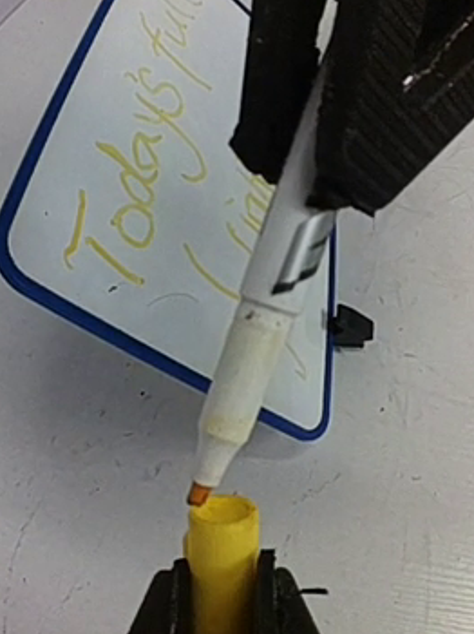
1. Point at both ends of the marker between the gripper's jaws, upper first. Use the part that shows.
(328, 75) and (204, 508)
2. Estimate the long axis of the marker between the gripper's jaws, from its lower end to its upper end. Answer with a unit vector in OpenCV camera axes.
x=0.27, y=-0.95, z=-0.13
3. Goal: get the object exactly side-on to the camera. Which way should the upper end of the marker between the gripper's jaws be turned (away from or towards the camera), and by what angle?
turn it away from the camera by 5 degrees
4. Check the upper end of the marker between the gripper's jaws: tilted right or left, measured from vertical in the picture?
right
